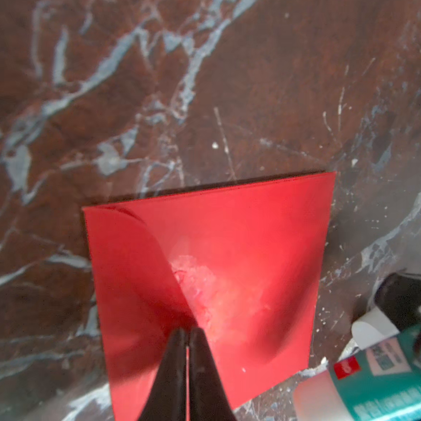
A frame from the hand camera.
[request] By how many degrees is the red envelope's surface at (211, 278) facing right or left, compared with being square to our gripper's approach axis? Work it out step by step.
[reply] Normal (right, down, forward): (0.50, 0.27, -0.82)
Fingers: (-0.09, -0.47, 0.88)
Result: 25° right
